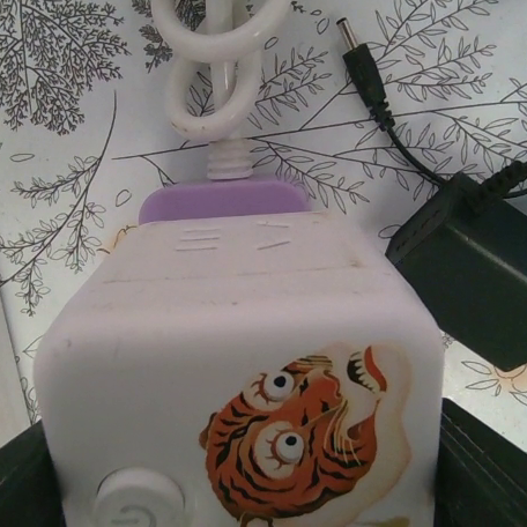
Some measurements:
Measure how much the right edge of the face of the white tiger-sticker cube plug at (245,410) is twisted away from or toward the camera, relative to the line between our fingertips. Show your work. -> Normal (right, down, forward): [0.06, 0.19, -0.98]
Line between the fingertips: [1.00, -0.01, -0.01]
Result: Away from the camera by 3°
